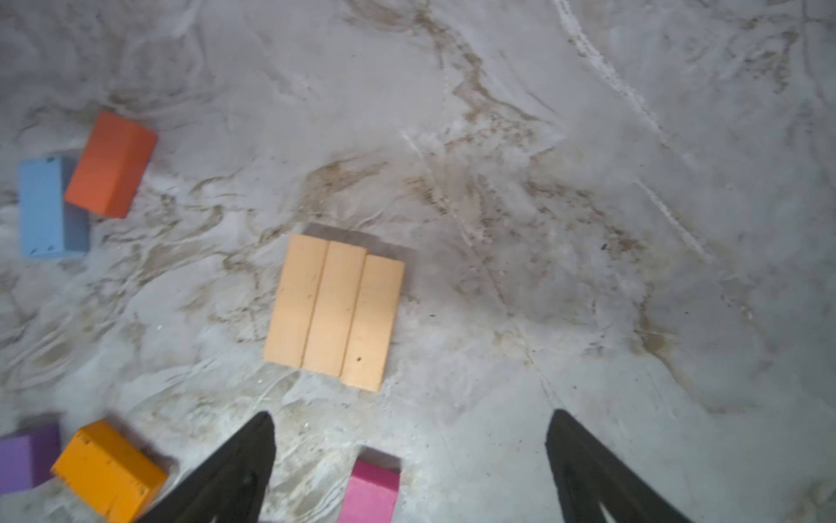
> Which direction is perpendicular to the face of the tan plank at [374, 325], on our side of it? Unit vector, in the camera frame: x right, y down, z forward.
x=-0.01, y=-0.07, z=-1.00
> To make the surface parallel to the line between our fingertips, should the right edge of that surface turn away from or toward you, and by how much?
Turn it away from me by 3 degrees
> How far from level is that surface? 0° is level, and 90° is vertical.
1 degree
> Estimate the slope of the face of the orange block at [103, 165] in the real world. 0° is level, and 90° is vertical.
1 degree
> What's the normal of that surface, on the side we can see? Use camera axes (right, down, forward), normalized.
x=-0.01, y=-0.07, z=-1.00
